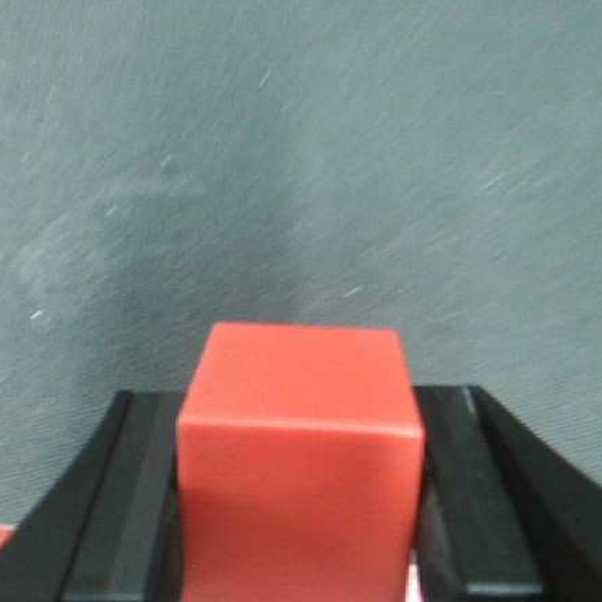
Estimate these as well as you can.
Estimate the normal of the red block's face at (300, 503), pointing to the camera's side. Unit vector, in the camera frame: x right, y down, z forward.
(0.01, 0.47, -0.88)
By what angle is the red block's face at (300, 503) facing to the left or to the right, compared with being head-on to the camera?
0 degrees
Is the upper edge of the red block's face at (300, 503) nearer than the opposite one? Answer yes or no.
yes
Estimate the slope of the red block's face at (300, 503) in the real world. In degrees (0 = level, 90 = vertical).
38 degrees
